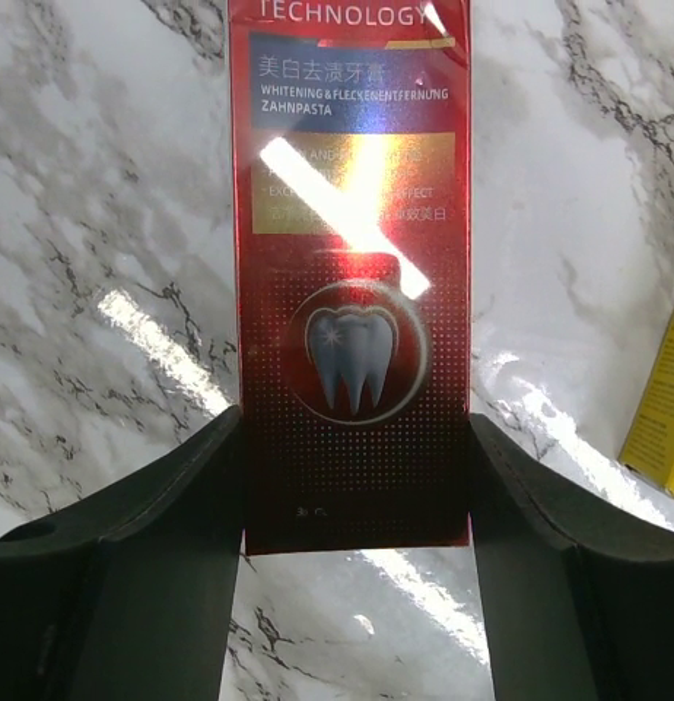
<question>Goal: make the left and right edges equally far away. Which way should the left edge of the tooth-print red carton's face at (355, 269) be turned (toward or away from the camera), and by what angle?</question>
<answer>Turn it away from the camera by 4°.</answer>
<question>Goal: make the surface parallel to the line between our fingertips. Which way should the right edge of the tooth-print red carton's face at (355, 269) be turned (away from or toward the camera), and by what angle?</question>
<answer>Turn it toward the camera by 7°.</answer>
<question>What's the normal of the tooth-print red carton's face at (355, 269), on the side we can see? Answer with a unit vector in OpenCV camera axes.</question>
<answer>(0.03, 0.08, -1.00)</answer>
